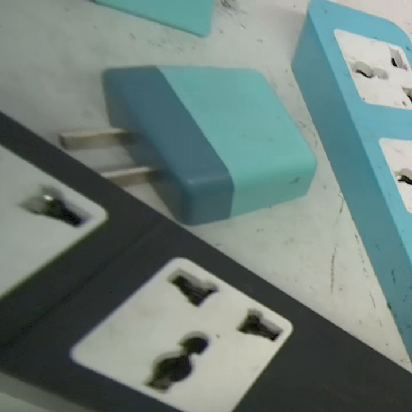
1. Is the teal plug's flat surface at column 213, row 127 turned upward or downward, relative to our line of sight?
up
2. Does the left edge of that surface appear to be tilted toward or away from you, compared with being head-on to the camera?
toward
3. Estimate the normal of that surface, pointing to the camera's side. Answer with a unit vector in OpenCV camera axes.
(0.09, -0.51, -0.86)
